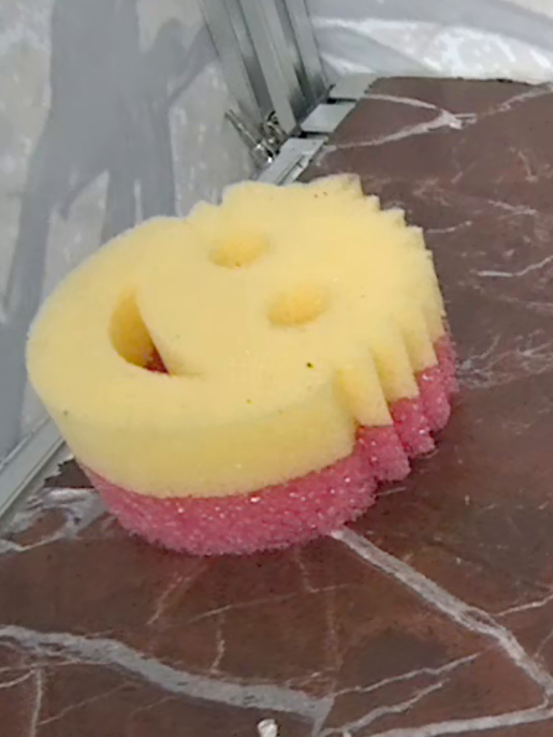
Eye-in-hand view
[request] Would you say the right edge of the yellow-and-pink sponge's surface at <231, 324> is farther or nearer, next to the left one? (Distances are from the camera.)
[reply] nearer
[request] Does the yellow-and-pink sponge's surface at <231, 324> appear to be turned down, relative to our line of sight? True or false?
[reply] false
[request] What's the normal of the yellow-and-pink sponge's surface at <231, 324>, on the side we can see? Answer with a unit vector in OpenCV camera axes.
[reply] x=-0.28, y=-0.75, z=-0.60
